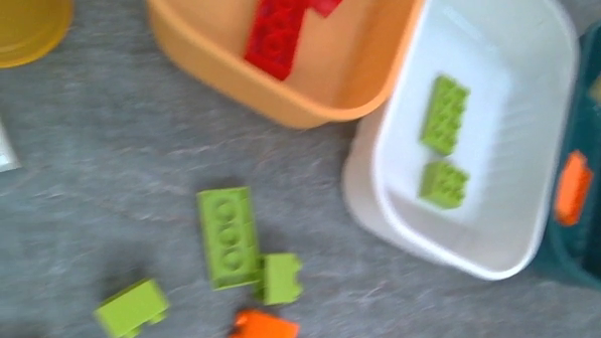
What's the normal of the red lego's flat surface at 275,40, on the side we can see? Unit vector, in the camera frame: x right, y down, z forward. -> x=0.48, y=-0.11, z=-0.87
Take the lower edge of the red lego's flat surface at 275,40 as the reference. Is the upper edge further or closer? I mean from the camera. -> further
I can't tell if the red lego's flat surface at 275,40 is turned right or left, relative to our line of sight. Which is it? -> right
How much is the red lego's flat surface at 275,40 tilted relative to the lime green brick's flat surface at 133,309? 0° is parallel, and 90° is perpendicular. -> 9 degrees
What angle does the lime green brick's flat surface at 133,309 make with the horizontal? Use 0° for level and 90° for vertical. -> 1 degree
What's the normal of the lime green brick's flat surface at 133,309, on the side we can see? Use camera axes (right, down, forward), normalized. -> x=0.38, y=-0.21, z=-0.90
